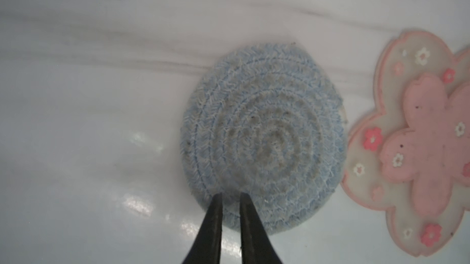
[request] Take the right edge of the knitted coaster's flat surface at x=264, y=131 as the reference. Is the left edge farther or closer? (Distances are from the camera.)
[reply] Closer
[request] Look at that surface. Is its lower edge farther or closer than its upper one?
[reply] Farther
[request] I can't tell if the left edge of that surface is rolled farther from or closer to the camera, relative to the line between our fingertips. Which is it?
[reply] Closer
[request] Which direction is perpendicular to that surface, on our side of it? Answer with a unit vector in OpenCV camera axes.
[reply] [0.16, 0.21, -0.96]
